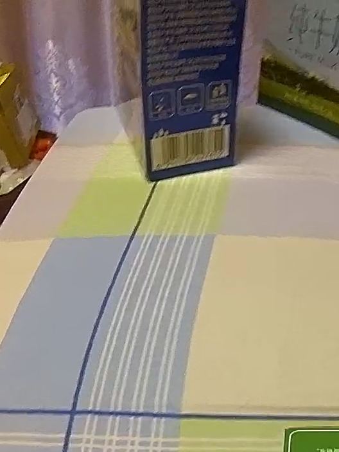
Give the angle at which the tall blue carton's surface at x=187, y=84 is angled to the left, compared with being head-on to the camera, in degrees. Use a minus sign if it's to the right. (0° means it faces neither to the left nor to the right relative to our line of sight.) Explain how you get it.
Normal (right, down, forward): [0.25, 0.57, -0.78]
Result: -15
